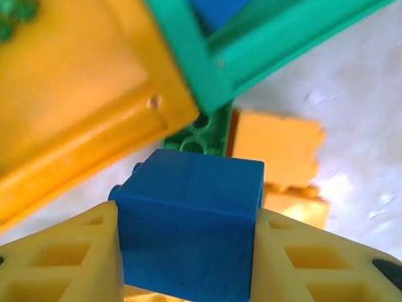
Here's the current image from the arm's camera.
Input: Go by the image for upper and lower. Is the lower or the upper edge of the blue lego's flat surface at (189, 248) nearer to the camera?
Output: The upper edge
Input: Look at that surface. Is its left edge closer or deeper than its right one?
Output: Deeper
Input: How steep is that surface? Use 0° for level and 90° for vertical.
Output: 17 degrees
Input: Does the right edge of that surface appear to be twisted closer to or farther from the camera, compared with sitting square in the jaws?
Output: Closer to the camera
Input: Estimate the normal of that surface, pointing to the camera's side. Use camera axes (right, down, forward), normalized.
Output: x=-0.17, y=0.36, z=-0.92
